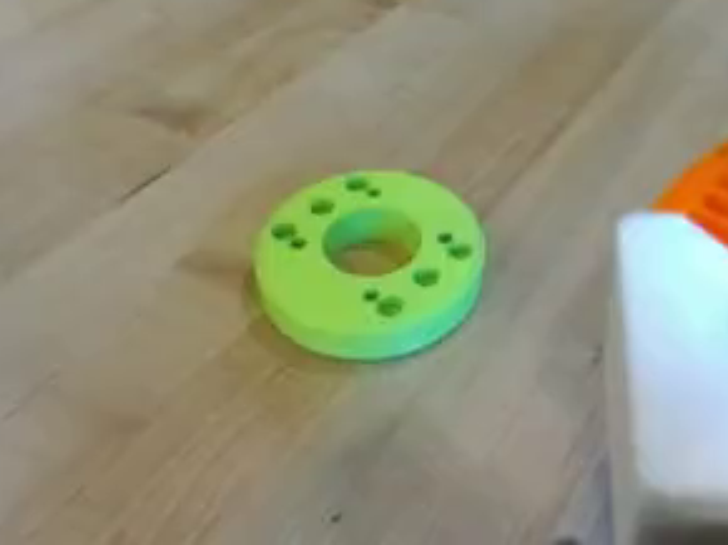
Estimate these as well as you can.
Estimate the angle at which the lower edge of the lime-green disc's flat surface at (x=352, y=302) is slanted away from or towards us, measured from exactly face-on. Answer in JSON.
{"direction": "towards", "degrees": 40}
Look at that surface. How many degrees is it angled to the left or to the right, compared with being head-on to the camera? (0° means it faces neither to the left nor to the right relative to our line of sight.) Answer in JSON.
{"direction": "left", "degrees": 3}
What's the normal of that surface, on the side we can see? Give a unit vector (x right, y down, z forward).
[-0.03, -0.67, -0.74]
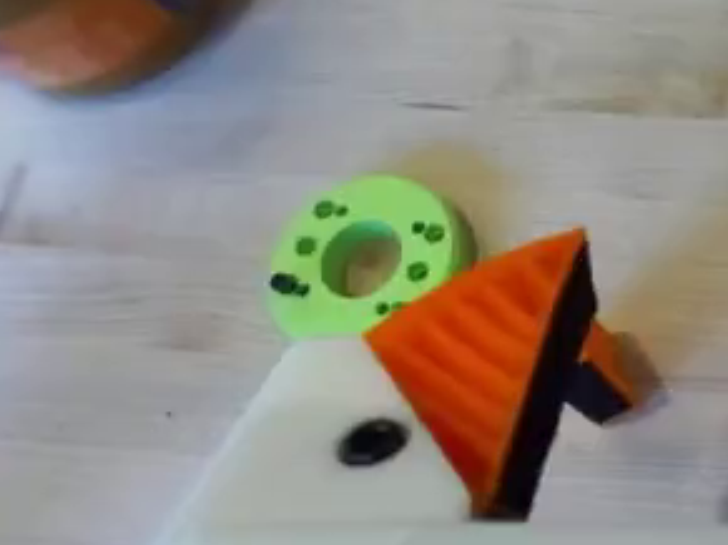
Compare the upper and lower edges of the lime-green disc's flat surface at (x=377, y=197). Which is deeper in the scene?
upper
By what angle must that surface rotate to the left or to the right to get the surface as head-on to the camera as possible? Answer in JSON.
{"turn": "right", "degrees": 28}
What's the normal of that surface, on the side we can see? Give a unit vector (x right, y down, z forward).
[-0.44, -0.33, -0.83]
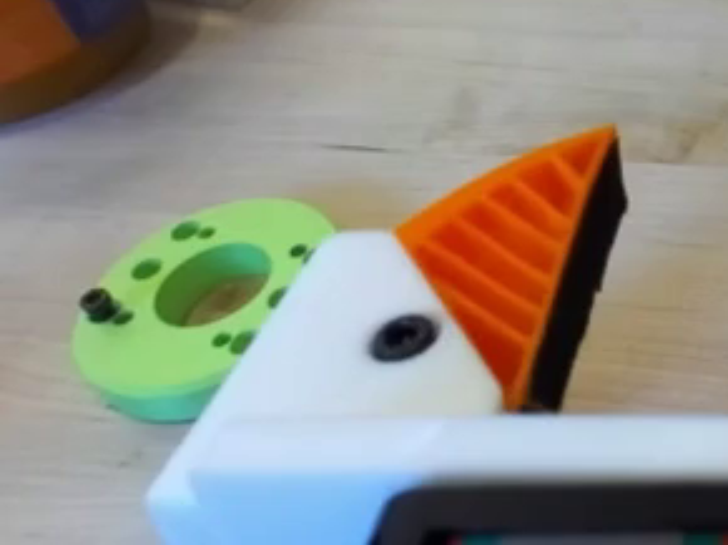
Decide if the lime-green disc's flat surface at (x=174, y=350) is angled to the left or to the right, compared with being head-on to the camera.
left
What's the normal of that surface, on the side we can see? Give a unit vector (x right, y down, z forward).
[-0.31, -0.64, -0.71]
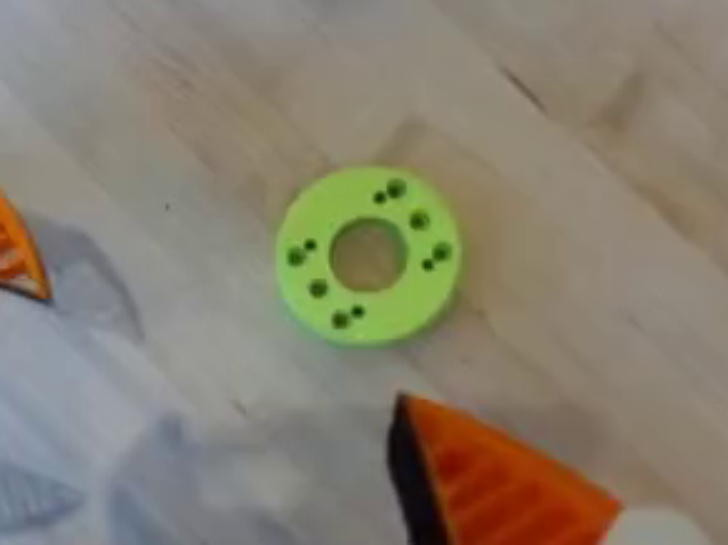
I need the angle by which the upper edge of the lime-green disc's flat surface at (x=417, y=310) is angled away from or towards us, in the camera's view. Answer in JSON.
{"direction": "away", "degrees": 5}
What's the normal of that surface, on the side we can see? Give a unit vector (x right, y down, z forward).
[0.10, -0.12, -0.99]
